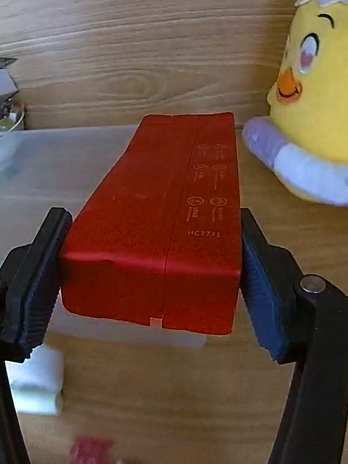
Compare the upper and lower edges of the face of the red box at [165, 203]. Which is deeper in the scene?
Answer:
the upper edge
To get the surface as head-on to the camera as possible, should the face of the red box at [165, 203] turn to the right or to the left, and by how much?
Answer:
turn it to the right by 1°
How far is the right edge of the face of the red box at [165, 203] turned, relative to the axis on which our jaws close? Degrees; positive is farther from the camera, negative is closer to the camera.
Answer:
-2
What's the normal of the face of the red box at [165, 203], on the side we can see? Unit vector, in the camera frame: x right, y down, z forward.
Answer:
(0.00, -0.79, -0.62)
